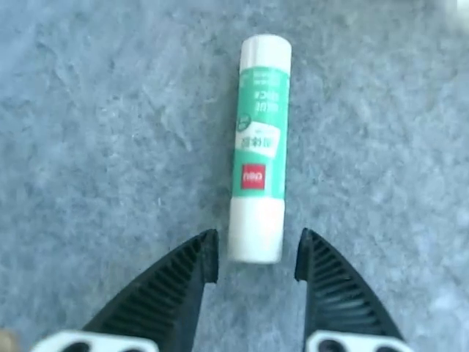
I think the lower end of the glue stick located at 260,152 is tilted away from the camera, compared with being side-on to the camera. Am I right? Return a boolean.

False

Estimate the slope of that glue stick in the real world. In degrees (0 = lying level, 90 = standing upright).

1°

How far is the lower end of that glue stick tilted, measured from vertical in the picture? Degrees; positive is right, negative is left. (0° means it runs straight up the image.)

-2

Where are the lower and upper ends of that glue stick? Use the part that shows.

256,262 and 264,34

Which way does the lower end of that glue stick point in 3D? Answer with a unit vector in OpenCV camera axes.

x=-0.04, y=0.99, z=-0.11

